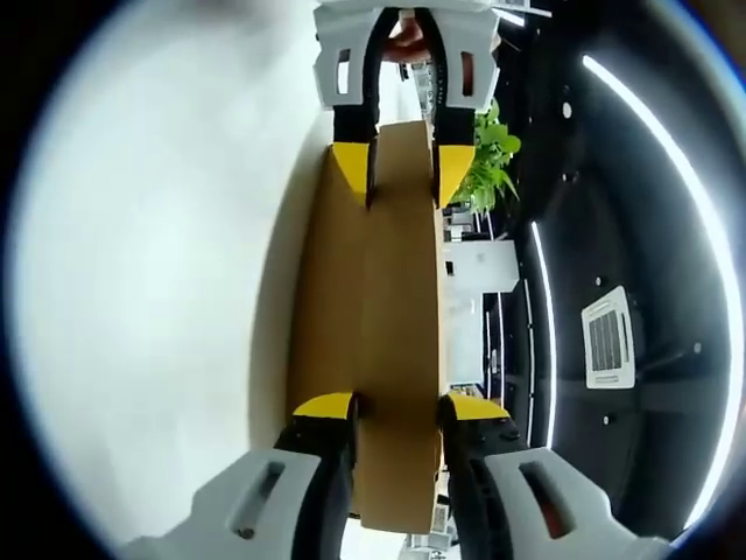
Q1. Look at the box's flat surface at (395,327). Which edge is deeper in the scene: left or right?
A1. Left.

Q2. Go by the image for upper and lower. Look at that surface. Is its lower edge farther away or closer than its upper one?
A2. Closer.

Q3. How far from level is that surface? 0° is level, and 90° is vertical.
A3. 88 degrees.

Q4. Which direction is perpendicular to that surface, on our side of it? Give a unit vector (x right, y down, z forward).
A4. [-0.28, -0.40, -0.87]

